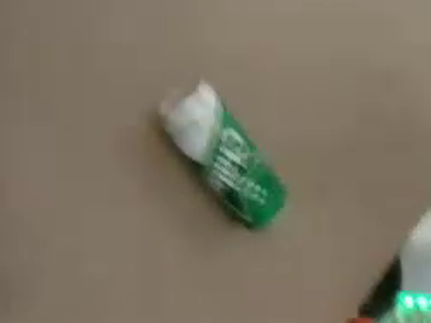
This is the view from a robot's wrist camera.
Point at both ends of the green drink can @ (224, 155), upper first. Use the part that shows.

(178, 91) and (273, 219)

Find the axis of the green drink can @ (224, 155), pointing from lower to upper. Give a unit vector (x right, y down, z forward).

[-0.58, -0.72, -0.39]

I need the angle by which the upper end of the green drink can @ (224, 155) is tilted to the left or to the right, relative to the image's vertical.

To the left by 37°

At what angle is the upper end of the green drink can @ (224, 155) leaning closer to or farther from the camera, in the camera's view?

Closer to the camera by 23°

